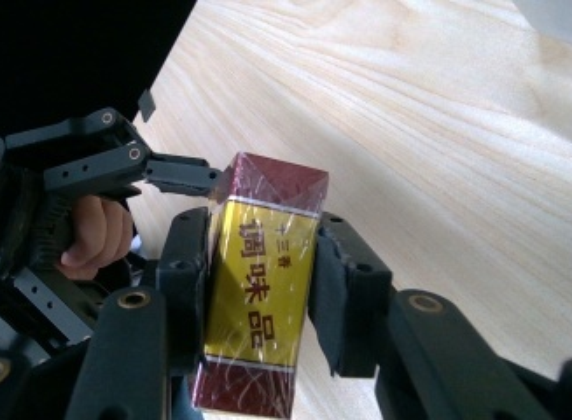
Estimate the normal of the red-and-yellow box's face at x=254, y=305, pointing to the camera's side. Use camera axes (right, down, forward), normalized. [0.25, -0.16, -0.95]
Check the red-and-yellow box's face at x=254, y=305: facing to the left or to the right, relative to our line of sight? Right
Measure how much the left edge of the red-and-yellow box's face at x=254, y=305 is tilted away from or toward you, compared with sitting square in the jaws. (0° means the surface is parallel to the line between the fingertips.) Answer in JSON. {"direction": "toward", "degrees": 4}
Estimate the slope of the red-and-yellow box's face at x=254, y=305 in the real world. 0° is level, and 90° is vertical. 56°
